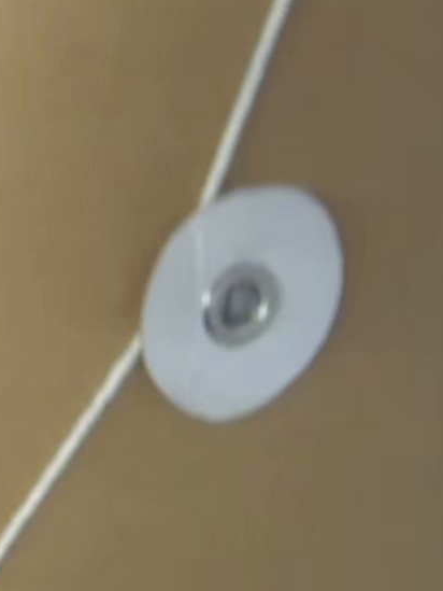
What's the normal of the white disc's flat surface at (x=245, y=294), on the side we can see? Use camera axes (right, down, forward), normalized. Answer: (0.34, 0.16, -0.93)
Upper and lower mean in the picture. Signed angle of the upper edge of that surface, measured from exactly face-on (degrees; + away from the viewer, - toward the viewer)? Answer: -10
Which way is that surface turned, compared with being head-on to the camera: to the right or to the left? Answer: right
